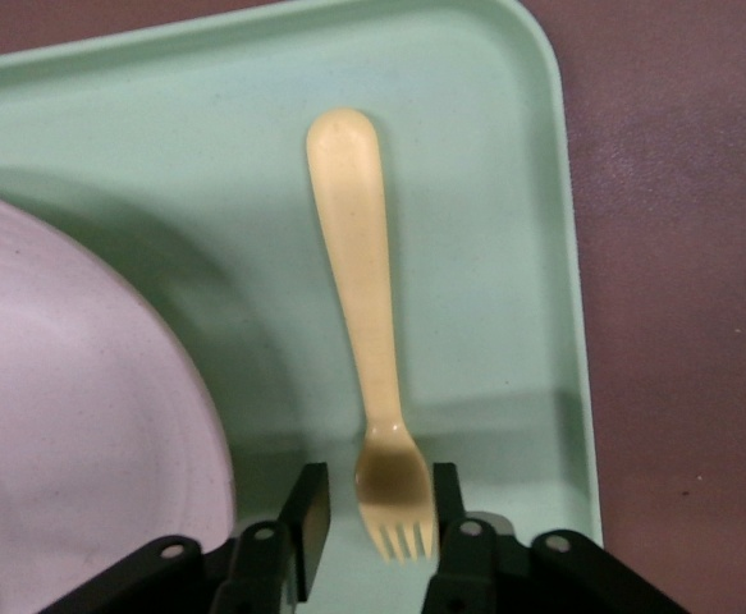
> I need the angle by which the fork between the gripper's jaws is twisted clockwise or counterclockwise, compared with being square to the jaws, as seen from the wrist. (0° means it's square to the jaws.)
6° counterclockwise.
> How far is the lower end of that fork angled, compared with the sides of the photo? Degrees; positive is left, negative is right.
-8
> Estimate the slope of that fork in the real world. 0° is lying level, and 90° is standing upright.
3°.
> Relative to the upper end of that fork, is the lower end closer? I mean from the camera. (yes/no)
No.
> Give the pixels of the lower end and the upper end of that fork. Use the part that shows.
<403, 562> and <339, 108>
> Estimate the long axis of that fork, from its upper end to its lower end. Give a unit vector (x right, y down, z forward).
x=0.13, y=0.96, z=0.23
